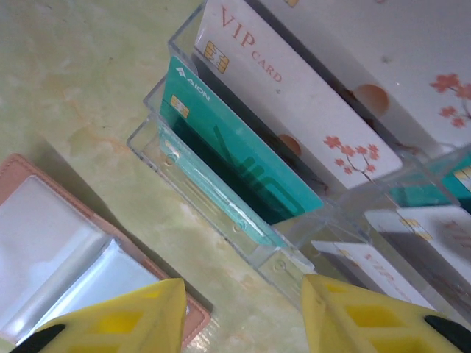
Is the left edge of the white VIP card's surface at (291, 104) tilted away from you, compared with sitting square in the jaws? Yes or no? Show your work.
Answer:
Normal (right, down, forward): [-0.62, 0.64, -0.46]
Line between the fingertips: [1.00, -0.03, -0.02]
Result: Yes.
